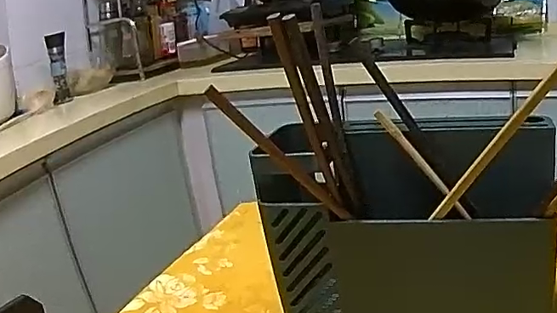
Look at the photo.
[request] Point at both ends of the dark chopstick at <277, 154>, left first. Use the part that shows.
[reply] <207, 88> and <348, 219>
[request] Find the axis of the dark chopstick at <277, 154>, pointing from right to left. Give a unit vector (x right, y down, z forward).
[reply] (-0.72, -0.65, -0.26)
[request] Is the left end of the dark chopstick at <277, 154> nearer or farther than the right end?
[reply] nearer
